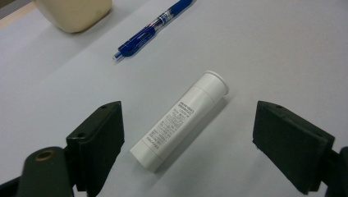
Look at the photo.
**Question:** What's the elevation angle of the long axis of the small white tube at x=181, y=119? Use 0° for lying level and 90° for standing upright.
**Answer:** 3°

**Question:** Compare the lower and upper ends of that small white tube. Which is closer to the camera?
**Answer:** lower

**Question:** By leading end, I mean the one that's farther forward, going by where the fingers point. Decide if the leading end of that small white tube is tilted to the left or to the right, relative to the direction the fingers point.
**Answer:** right

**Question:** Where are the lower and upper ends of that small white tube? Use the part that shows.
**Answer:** x=140, y=162 and x=220, y=76

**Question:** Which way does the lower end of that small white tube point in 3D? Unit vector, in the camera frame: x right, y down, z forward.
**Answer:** (-0.68, 0.69, -0.25)

